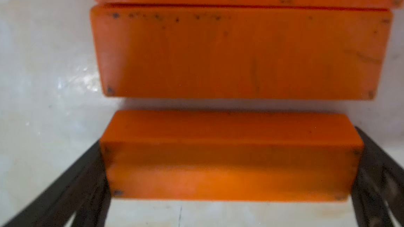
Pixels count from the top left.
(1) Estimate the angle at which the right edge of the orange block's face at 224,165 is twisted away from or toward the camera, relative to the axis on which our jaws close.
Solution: 0 deg
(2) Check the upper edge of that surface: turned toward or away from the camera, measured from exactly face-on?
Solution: toward the camera
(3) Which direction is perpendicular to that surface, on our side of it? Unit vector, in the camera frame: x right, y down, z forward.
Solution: [-0.07, 0.61, -0.79]
